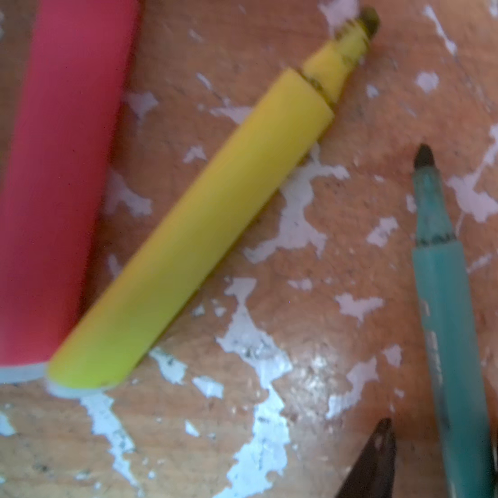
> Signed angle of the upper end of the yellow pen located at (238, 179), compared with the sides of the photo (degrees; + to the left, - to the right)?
-39
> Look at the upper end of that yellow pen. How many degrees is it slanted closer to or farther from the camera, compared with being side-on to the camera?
17° closer
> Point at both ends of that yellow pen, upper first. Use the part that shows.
(374, 11) and (62, 396)
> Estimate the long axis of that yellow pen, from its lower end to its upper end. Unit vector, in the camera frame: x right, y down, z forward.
[0.56, -0.76, -0.34]
